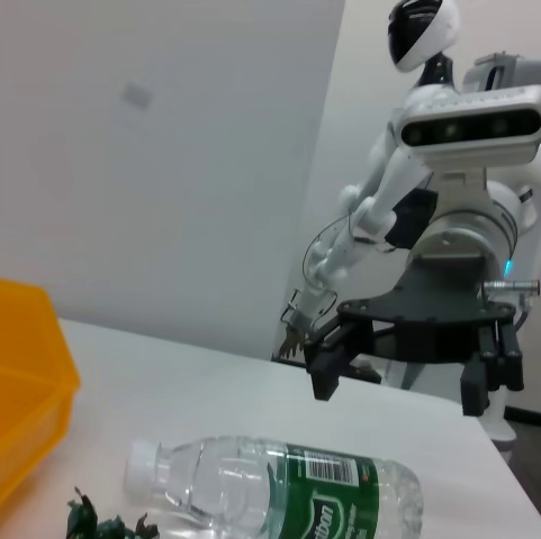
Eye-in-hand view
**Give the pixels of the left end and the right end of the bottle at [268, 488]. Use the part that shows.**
[124, 479] and [422, 498]

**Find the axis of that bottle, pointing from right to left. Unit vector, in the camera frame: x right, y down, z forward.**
[-0.98, 0.04, 0.17]

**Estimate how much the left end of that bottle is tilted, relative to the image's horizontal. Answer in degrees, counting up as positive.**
3

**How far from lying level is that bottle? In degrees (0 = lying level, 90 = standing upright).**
14°

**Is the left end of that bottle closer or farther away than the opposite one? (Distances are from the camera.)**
farther away

